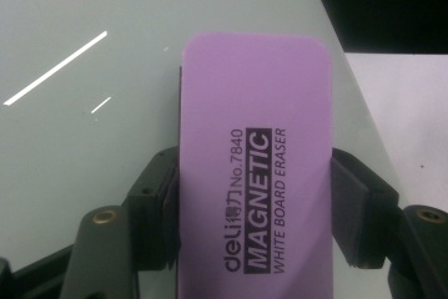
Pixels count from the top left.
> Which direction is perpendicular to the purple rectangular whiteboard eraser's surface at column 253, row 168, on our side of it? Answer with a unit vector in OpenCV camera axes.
[0.07, -0.08, -0.99]
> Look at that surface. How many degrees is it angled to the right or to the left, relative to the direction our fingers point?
right by 4°
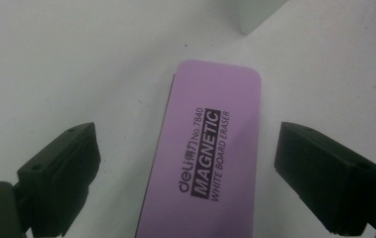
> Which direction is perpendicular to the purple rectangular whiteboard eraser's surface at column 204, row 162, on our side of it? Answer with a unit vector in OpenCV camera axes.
[0.03, -0.39, -0.92]
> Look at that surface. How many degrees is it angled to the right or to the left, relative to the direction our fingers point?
left by 5°
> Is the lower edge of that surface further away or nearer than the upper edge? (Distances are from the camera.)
nearer
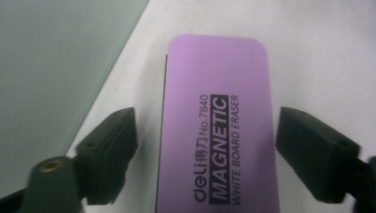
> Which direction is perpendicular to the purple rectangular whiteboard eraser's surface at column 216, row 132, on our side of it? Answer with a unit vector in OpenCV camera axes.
[0.09, -0.26, -0.96]
